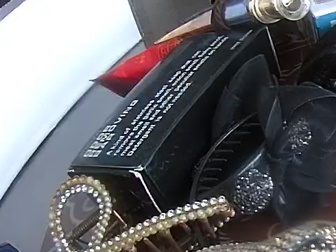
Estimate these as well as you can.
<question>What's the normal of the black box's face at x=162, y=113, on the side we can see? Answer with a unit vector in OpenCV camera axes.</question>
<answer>x=-0.46, y=-0.76, z=-0.47</answer>
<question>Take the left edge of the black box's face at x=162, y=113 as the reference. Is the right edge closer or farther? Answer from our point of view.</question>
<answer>Closer</answer>
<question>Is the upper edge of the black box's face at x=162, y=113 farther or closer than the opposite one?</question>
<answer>Farther</answer>
